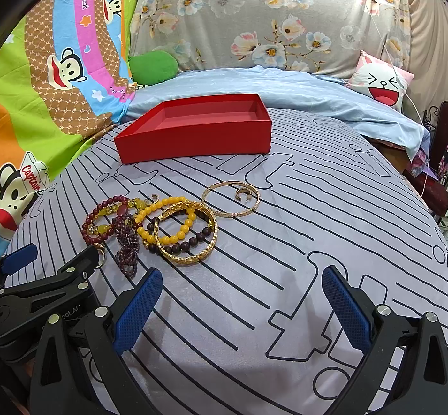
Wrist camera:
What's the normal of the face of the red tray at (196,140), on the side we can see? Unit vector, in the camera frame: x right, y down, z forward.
x=-0.05, y=0.74, z=-0.67

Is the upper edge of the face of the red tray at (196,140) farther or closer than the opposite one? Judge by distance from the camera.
closer

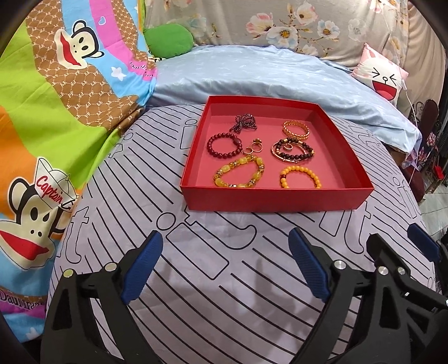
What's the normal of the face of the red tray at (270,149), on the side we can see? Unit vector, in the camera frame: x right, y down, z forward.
x=-0.02, y=-0.63, z=-0.78

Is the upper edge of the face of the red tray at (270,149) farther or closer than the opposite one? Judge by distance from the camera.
farther

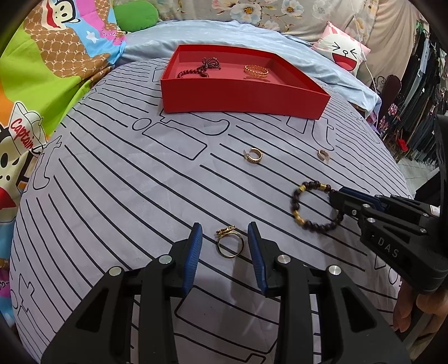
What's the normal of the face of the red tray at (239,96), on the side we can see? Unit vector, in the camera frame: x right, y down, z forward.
x=0.14, y=0.85, z=-0.51

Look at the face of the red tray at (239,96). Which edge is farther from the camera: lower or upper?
lower

